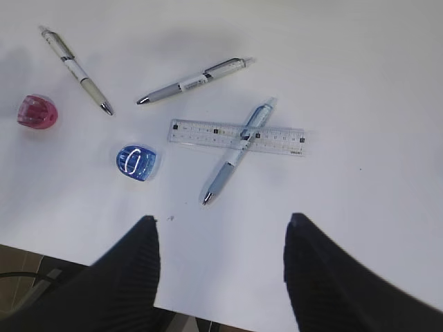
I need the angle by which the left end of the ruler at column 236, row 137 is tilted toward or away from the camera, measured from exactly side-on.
6 deg away
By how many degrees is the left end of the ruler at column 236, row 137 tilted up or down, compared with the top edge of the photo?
7 deg up
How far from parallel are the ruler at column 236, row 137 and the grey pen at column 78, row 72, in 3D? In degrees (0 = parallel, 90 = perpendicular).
43 deg
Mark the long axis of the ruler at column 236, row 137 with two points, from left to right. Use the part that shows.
column 169, row 128 and column 306, row 145
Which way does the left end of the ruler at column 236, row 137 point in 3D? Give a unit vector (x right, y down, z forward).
x=-0.98, y=-0.13, z=0.14
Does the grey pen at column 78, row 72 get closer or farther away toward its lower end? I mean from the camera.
closer
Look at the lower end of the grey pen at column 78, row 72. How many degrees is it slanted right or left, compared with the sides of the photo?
37 deg right
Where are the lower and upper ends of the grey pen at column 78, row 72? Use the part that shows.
column 111, row 115 and column 42, row 24
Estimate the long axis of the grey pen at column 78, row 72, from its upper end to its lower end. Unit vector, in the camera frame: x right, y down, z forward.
x=0.62, y=0.78, z=-0.12
